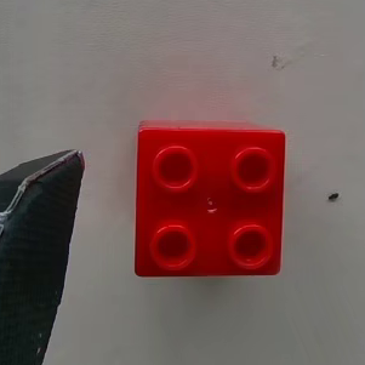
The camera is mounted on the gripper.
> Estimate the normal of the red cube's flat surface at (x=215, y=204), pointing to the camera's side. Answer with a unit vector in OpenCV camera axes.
x=0.11, y=0.05, z=-0.99
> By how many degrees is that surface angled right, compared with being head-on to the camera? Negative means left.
10
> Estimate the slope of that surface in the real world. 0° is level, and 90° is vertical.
9°
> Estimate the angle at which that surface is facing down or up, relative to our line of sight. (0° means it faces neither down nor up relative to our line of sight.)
down by 6°
